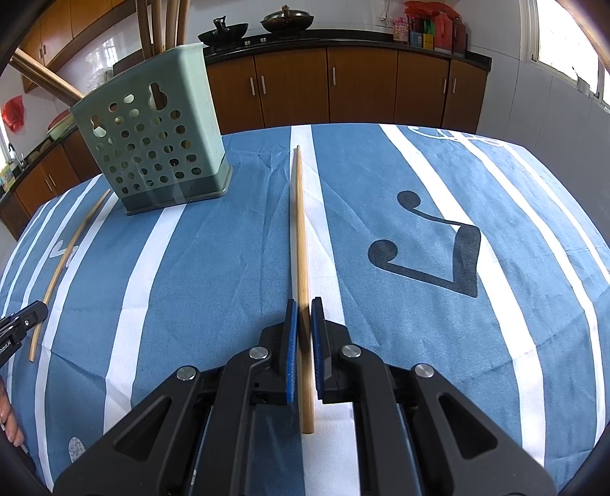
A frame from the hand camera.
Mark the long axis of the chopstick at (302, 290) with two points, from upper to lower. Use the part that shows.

(298, 145) and (308, 433)

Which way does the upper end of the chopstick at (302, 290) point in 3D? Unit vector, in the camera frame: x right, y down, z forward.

[-0.03, -0.77, 0.64]

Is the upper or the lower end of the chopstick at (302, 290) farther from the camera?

The upper end

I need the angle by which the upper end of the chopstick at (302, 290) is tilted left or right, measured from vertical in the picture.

Left by 2 degrees

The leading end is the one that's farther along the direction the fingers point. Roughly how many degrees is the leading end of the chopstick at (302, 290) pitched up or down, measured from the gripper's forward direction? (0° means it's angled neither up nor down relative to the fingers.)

Up by 35 degrees

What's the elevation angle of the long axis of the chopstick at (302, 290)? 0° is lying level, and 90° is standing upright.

1 degree

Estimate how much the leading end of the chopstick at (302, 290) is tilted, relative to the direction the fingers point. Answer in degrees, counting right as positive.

-2

